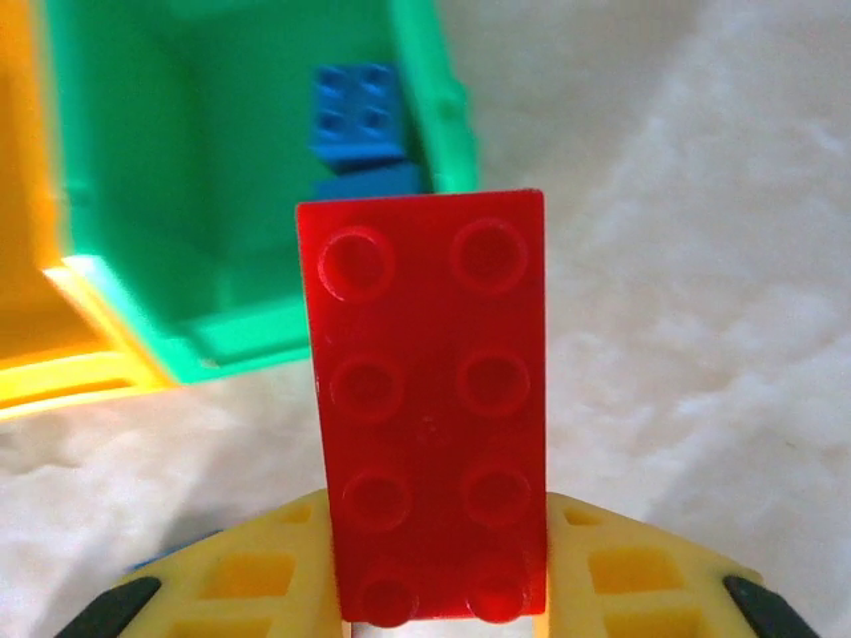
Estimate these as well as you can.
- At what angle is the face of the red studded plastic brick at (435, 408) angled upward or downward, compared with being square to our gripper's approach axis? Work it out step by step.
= Normal (right, down, forward): x=-0.01, y=0.18, z=-0.98
Fingers: x=0.00, y=-0.43, z=0.91
Result: up by 15 deg
